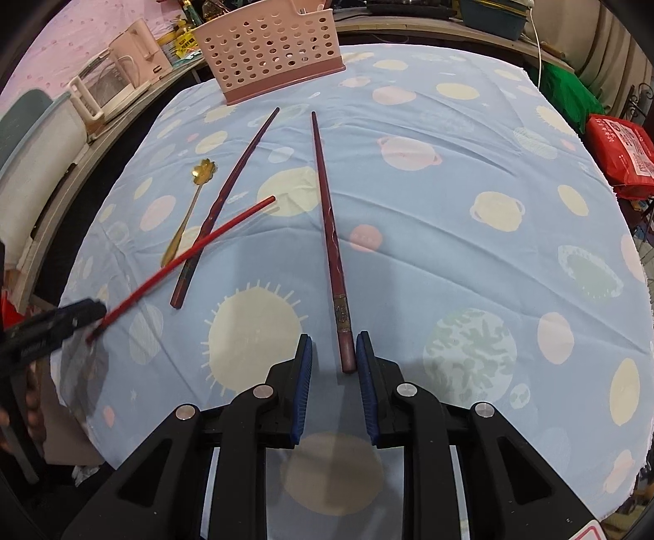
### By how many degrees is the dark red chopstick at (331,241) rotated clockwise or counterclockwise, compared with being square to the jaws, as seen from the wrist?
9° counterclockwise

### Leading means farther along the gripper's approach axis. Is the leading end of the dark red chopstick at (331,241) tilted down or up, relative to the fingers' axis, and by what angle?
49° up

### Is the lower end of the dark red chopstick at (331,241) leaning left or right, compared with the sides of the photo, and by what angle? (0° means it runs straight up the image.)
8° right

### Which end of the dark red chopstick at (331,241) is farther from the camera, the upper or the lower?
upper

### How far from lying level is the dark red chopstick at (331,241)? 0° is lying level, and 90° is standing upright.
0°

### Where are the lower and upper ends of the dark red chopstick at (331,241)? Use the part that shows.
(349,373) and (313,111)

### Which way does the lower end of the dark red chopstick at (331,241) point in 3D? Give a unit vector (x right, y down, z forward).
x=0.11, y=0.87, z=-0.47

